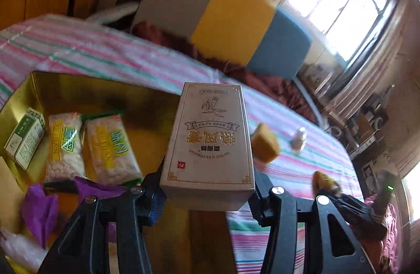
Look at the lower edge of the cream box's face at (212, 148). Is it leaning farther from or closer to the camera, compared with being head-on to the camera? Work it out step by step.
Normal (right, down, forward): [0.06, -0.59, -0.80]
Result: Closer to the camera
